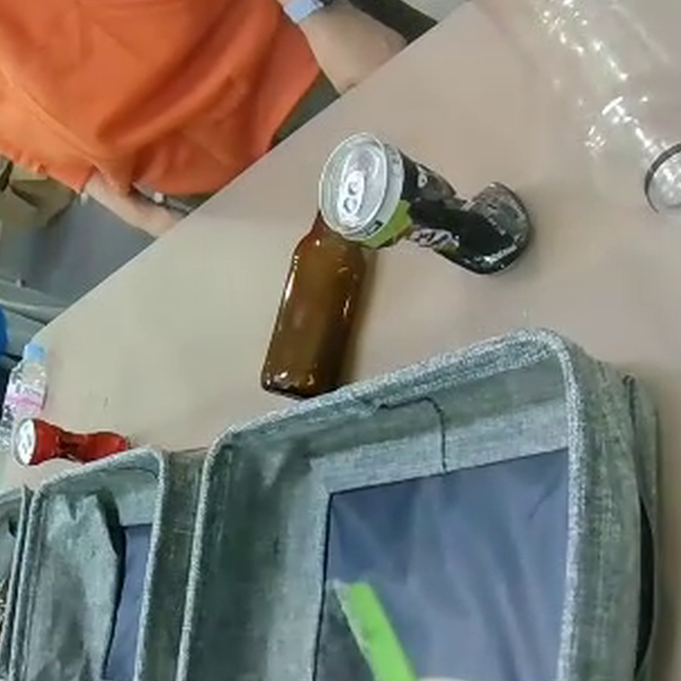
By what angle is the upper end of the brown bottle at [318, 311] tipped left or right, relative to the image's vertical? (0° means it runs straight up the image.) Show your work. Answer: Ends: upper [340, 222]; lower [295, 399]
Result: 15 deg right.
